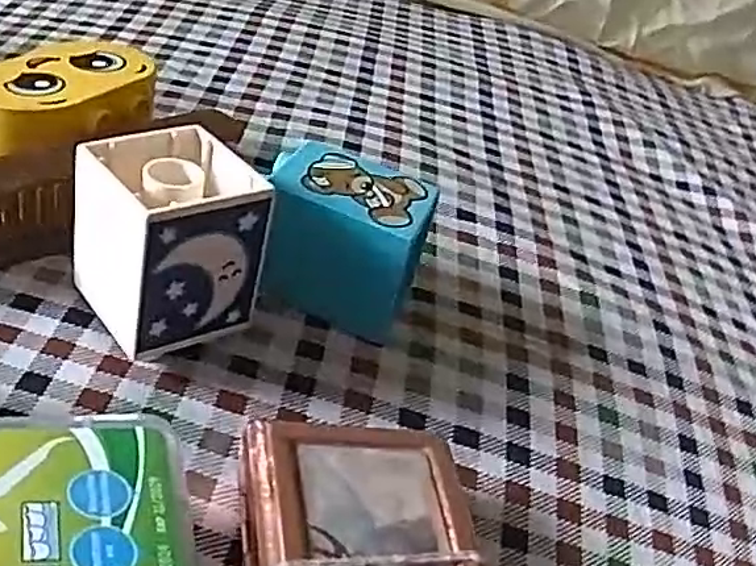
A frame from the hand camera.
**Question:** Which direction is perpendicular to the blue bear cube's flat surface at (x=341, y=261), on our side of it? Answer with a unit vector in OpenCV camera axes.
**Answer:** [-0.31, 0.43, -0.85]

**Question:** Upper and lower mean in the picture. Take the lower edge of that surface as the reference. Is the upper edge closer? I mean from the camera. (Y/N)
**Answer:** Y

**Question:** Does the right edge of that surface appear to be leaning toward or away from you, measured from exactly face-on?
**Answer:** toward

